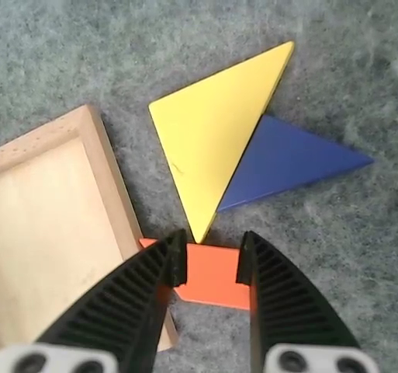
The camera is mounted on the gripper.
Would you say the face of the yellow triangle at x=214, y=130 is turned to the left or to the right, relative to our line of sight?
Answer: Left
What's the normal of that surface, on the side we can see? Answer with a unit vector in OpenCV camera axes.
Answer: [-0.27, 0.07, -0.96]
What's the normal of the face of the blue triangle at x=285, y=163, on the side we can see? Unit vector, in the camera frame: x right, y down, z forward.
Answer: [-0.31, 0.03, -0.95]
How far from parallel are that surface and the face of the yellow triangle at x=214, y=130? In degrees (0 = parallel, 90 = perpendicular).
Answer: 3°
